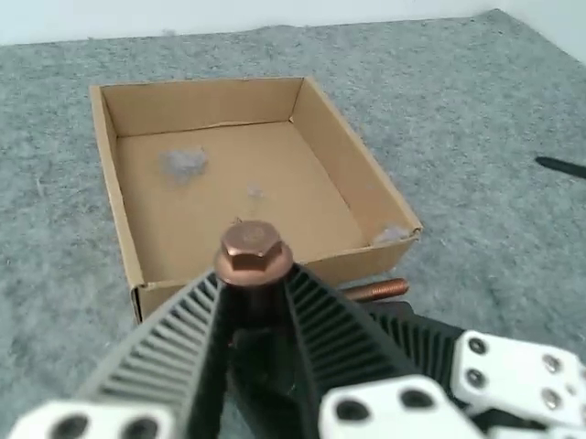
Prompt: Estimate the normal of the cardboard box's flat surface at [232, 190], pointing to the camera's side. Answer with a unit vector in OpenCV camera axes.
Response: x=0.21, y=-0.64, z=-0.74

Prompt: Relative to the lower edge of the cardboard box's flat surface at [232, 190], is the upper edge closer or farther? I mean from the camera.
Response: farther

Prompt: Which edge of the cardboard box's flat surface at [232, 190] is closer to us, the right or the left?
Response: left

